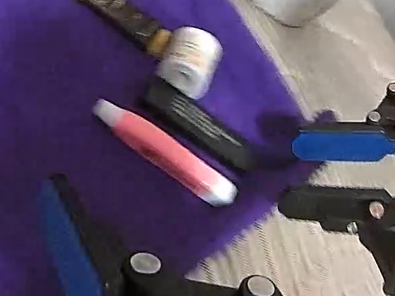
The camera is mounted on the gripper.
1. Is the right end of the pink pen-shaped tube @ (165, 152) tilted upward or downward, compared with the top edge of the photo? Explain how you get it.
Ends: right (231, 202); left (97, 104)
Result: down
